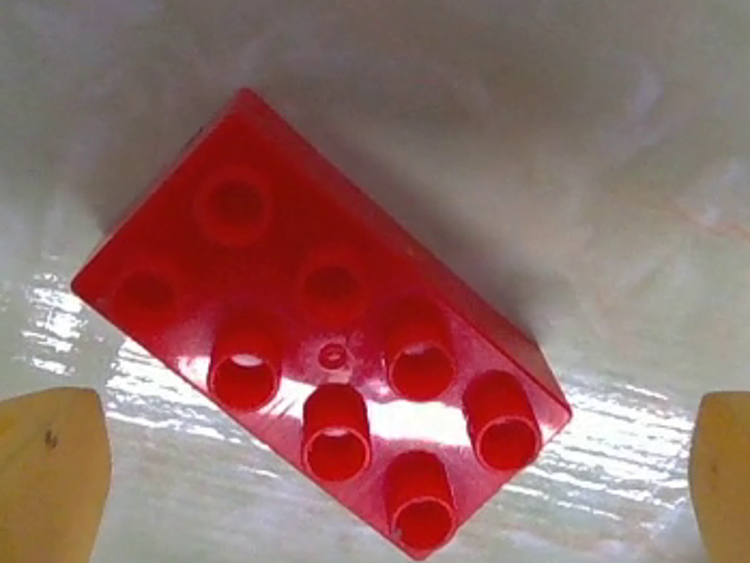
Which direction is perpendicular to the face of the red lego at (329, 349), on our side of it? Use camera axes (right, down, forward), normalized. (0.11, 0.36, -0.93)
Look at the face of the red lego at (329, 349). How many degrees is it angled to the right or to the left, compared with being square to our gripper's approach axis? To the right by 9 degrees
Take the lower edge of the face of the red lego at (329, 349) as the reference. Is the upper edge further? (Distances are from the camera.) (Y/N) N
